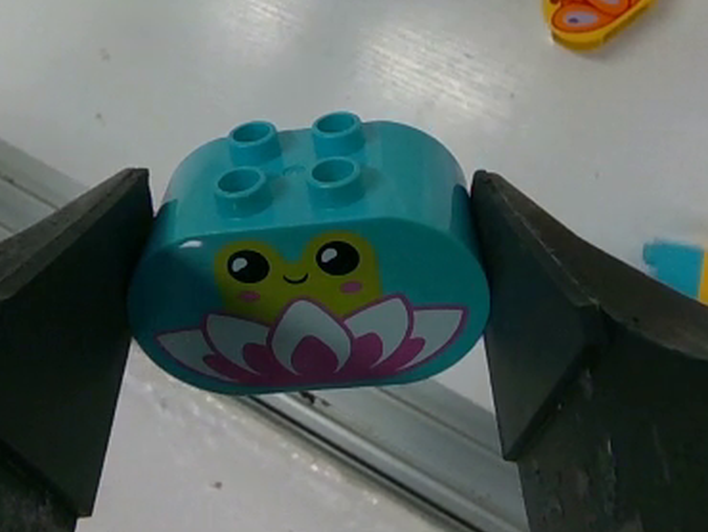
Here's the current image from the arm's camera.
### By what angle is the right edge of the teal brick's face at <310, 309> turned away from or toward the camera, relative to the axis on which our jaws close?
1 deg away.

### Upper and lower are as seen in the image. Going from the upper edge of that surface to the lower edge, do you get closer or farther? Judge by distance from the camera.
Farther.

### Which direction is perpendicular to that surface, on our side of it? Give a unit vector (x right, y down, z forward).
[0.02, 0.64, -0.77]

